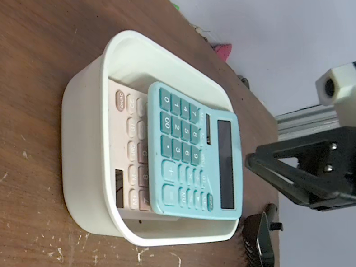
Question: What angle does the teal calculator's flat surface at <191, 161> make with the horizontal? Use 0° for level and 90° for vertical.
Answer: 5°.

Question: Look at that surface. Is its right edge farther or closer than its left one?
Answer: Farther.

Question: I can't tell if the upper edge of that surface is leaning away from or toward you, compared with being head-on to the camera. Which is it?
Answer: Away.

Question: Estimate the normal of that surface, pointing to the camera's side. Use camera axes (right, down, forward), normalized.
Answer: (0.82, -0.19, -0.53)

